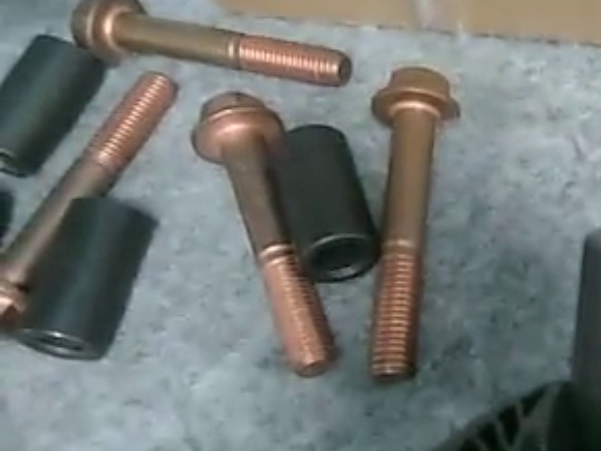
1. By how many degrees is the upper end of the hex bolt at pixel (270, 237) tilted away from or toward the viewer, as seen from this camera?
33 degrees away from the viewer
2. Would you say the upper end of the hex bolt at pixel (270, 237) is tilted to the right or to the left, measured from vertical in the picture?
to the left
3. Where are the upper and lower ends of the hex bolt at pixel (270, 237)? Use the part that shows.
(220, 95) and (318, 374)
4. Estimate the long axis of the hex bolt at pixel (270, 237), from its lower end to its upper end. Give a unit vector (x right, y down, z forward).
(-0.27, -0.80, 0.54)
